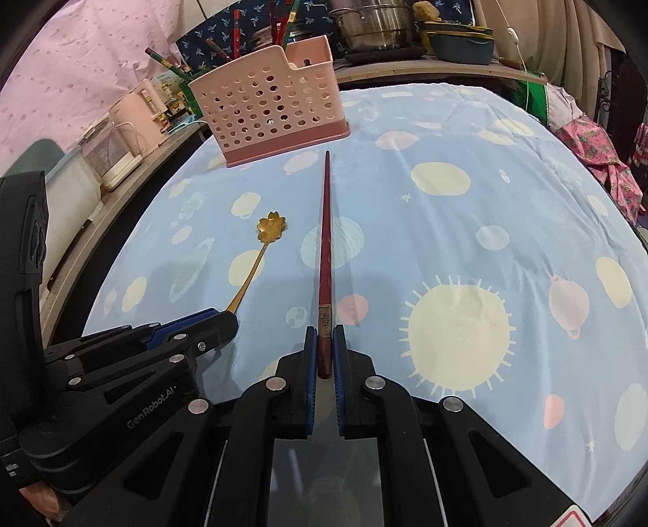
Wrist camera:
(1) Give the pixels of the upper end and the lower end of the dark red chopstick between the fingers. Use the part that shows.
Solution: (327, 151) and (324, 378)
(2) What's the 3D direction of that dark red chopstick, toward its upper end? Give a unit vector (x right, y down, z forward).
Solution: (0.01, -0.74, 0.67)
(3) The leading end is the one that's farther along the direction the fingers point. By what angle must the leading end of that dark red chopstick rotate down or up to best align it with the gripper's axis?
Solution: turn it down by 35 degrees
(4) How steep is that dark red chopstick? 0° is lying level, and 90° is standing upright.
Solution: 4 degrees
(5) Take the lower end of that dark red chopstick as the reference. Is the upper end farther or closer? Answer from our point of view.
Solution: farther
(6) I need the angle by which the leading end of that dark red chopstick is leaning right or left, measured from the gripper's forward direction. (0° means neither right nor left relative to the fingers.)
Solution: right by 1 degree
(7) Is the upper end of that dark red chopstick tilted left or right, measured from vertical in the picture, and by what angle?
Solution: right by 1 degree
